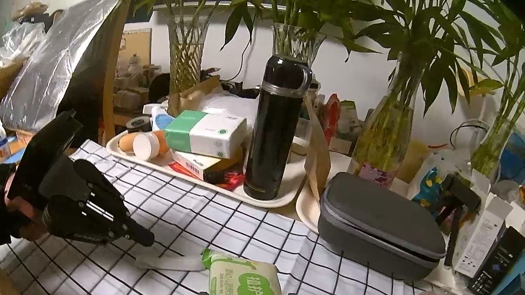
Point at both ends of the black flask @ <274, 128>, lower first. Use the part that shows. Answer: <259, 199> and <289, 58>
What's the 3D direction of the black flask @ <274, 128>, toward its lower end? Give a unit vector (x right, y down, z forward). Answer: x=-0.17, y=0.87, z=0.47
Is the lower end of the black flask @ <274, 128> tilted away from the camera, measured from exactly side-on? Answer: yes
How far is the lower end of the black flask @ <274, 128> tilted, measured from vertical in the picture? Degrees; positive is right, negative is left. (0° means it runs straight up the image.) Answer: -12
